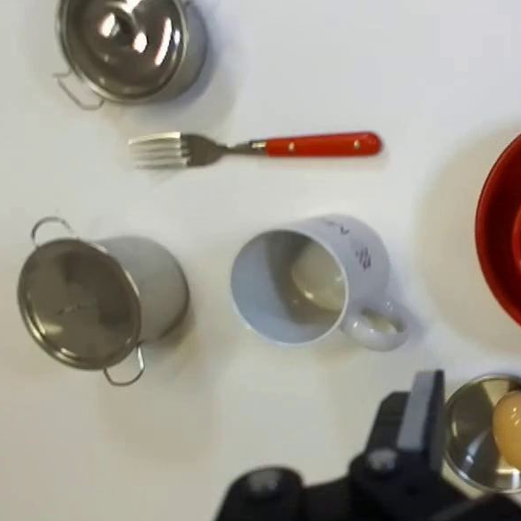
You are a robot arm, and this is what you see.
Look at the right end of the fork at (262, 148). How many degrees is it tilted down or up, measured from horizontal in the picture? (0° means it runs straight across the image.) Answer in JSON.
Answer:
{"direction": "up", "degrees": 2}
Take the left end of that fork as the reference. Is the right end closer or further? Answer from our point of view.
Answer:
closer
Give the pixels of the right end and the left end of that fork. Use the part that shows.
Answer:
(381, 144) and (129, 153)
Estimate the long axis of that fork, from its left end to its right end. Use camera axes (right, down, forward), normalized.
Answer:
(0.84, -0.01, -0.53)
